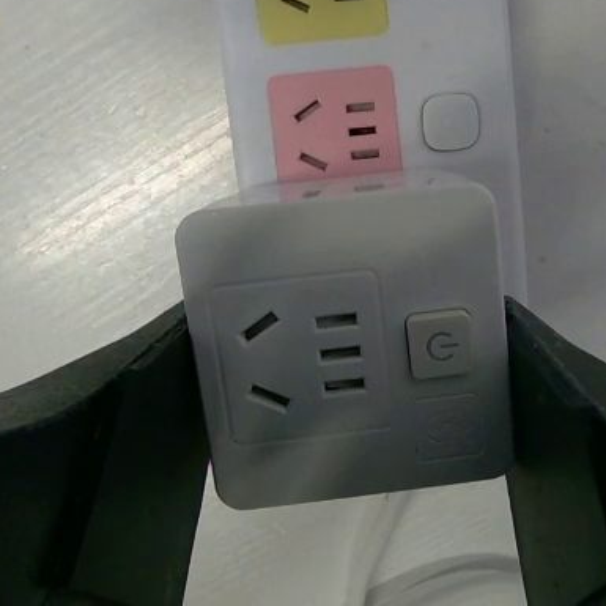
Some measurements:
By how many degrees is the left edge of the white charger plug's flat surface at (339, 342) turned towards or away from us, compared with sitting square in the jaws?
4° towards
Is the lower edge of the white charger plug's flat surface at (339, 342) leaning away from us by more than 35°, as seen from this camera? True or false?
False
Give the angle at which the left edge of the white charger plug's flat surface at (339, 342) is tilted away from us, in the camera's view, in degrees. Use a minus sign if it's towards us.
1
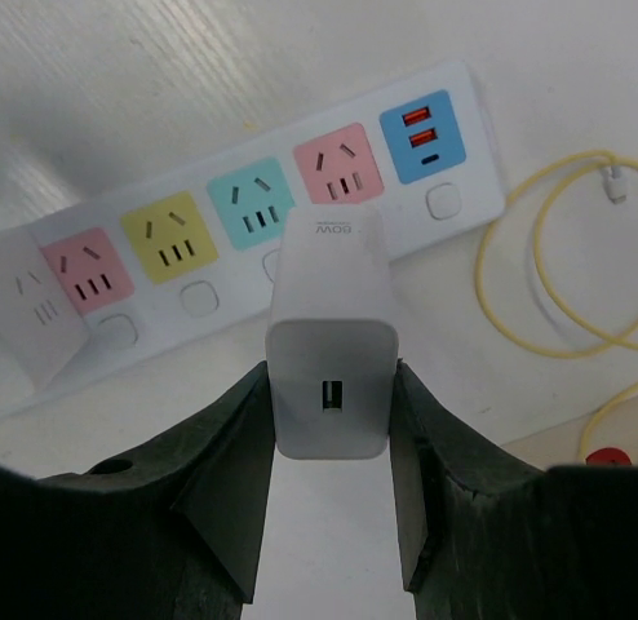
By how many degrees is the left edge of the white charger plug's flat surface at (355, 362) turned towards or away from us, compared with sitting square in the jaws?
3° towards
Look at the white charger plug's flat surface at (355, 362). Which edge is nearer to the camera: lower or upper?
Upper
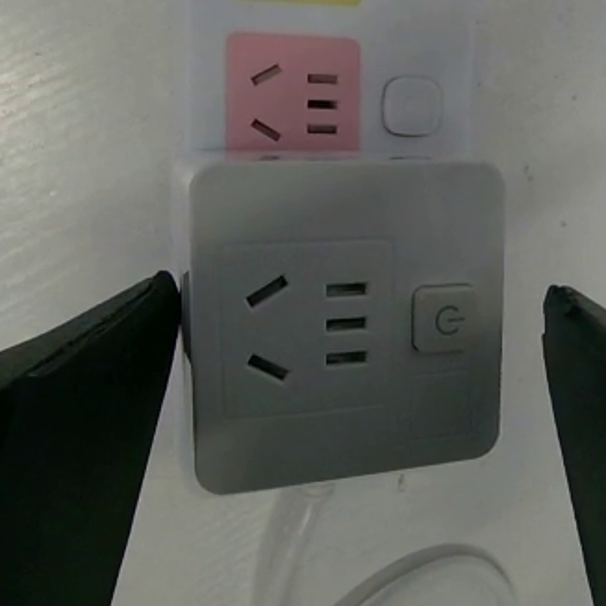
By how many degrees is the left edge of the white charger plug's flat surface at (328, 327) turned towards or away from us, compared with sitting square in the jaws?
17° towards
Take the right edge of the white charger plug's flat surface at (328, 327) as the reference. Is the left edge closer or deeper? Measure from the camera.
Closer
